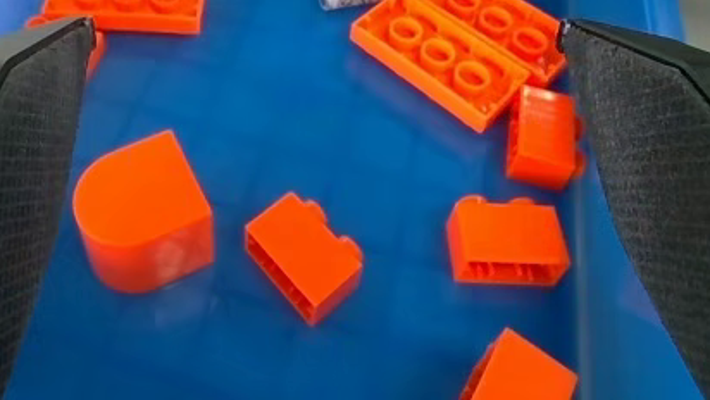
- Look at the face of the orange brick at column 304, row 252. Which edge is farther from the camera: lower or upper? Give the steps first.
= Normal (right, down, forward): x=0.14, y=-0.48, z=-0.87
Result: Upper
